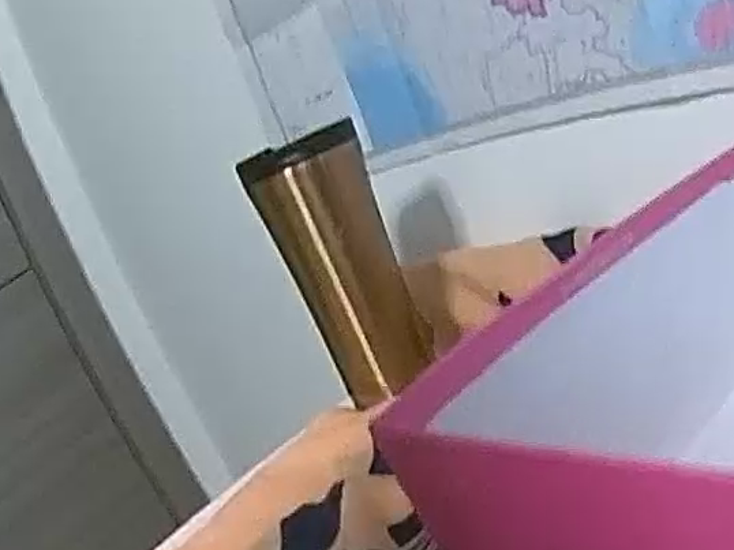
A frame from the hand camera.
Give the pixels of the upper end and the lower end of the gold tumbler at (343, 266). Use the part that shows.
(292, 138) and (398, 393)

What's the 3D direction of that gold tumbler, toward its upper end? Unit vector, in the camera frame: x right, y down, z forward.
(-0.38, -0.89, -0.24)

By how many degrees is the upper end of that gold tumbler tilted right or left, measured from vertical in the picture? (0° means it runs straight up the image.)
left by 22 degrees

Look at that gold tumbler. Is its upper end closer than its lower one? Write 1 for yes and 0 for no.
1

